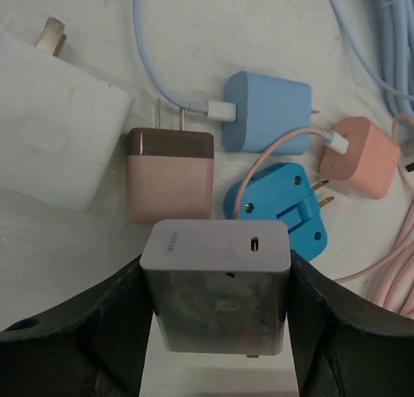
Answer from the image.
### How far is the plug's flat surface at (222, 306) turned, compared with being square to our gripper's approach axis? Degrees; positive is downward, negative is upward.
-13

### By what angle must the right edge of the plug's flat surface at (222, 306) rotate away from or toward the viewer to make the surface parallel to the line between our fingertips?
Turn it 3° away from the viewer.

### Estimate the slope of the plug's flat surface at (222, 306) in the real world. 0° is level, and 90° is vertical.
38°.

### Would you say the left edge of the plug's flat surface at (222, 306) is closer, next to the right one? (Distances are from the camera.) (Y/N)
N

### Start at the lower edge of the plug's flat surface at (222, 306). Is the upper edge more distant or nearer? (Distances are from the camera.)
Nearer.

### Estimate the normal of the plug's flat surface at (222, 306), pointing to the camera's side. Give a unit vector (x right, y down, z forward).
[-0.13, 0.56, -0.82]

